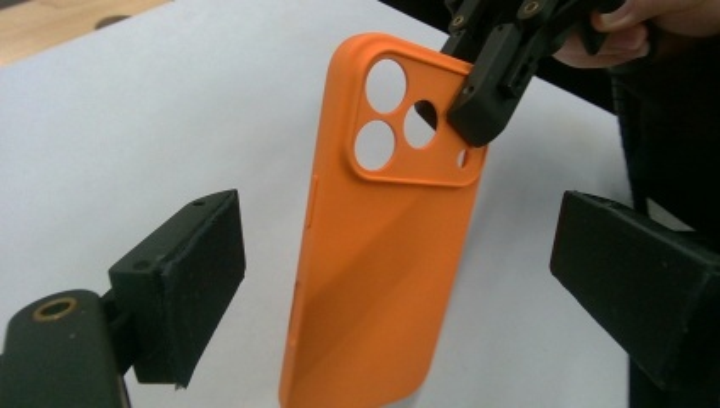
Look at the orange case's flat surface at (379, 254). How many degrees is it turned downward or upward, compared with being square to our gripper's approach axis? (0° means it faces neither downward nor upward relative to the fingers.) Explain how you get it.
Normal (right, down, forward): [0.46, 0.32, -0.83]
Fingers: [0.00, -0.30, 0.95]
Result: 4 degrees downward
